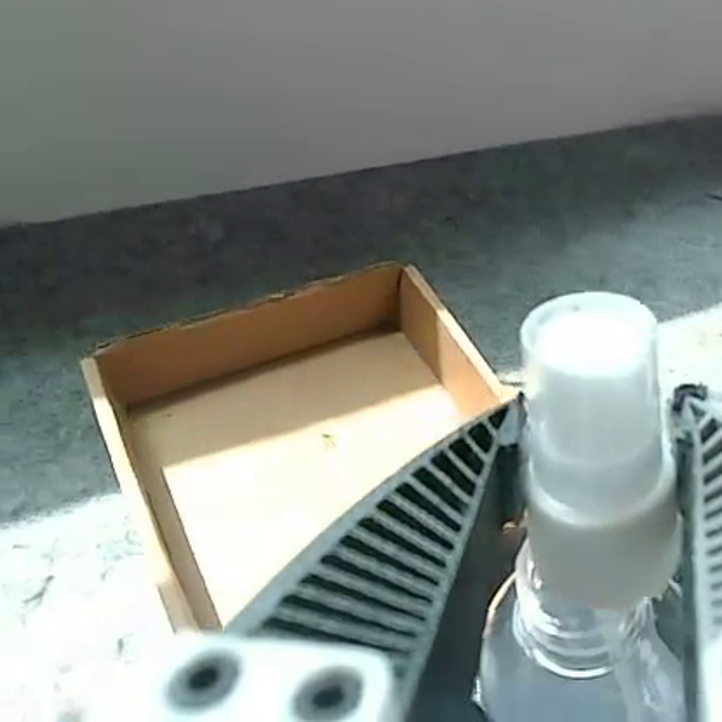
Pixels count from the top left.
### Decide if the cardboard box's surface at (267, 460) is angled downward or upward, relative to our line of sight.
up

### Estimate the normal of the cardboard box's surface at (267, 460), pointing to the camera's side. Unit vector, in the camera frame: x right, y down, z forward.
(0.01, -0.64, -0.77)

